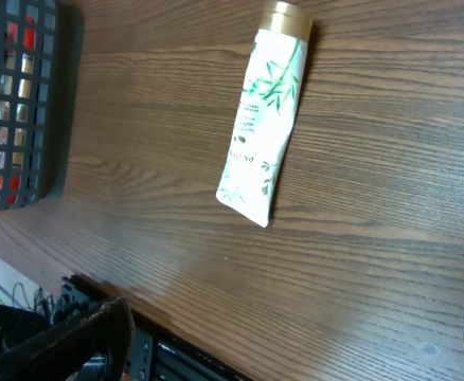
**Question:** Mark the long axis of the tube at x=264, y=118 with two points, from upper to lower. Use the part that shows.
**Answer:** x=290, y=4 and x=241, y=222

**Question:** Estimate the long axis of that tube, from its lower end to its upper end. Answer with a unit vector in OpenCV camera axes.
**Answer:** [0.18, -0.92, -0.35]

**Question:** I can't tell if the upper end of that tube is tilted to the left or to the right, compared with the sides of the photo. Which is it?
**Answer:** right

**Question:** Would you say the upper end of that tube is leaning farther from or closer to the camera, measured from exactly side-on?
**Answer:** closer

